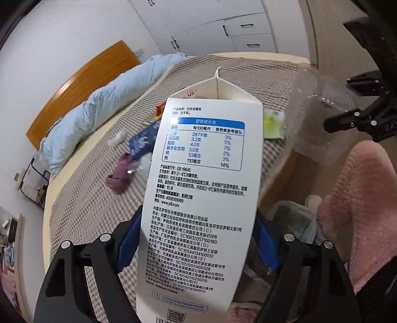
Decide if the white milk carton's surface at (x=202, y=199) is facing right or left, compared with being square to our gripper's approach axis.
Left.
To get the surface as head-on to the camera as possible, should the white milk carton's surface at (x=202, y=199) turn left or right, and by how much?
Turn it right by 9°.
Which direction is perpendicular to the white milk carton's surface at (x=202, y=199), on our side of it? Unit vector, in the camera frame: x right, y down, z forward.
x=-0.19, y=-0.24, z=-0.95
